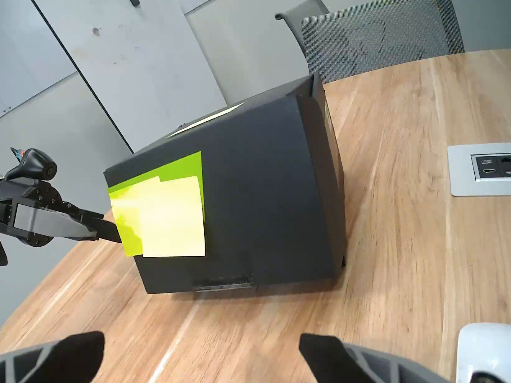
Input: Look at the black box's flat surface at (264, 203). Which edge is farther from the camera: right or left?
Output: left
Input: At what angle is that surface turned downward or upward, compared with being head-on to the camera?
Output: 17° down
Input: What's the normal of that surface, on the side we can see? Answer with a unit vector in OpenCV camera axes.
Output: (-0.25, 0.24, -0.94)
